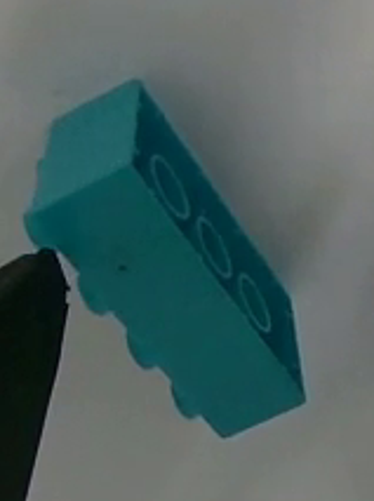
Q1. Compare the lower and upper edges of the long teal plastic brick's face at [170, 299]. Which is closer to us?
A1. upper

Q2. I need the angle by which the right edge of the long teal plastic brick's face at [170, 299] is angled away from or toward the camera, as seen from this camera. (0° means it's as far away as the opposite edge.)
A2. 1 degree toward

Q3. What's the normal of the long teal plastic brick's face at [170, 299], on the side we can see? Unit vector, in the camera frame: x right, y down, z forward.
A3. (0.00, 0.59, -0.81)

